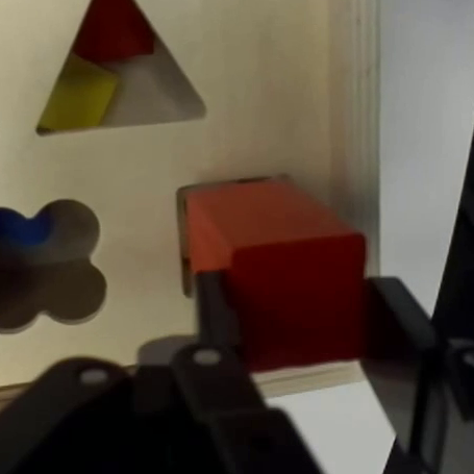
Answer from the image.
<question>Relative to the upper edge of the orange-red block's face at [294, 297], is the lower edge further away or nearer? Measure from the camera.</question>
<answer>Further away</answer>
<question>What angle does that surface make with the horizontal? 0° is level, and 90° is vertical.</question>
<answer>10 degrees</answer>
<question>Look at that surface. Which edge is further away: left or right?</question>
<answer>Right</answer>
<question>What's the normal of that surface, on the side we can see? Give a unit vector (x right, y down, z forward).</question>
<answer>(0.16, 0.17, -0.97)</answer>
